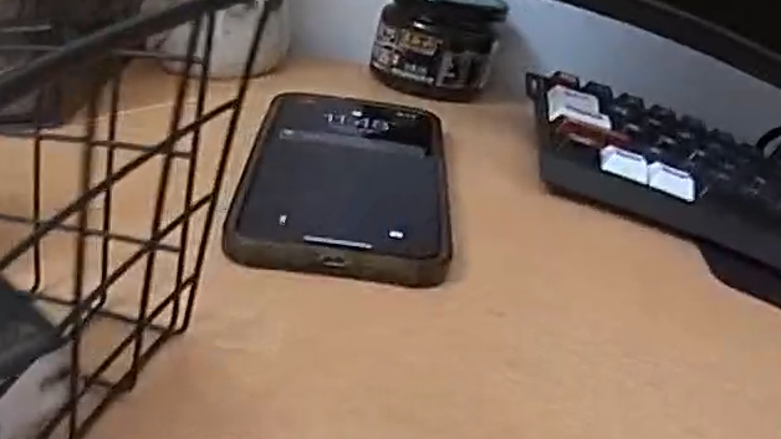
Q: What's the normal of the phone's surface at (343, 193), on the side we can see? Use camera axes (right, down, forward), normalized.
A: [0.19, -0.84, -0.50]
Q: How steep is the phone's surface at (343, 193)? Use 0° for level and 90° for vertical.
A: 1 degree.
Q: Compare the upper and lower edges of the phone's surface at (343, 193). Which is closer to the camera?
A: Lower.
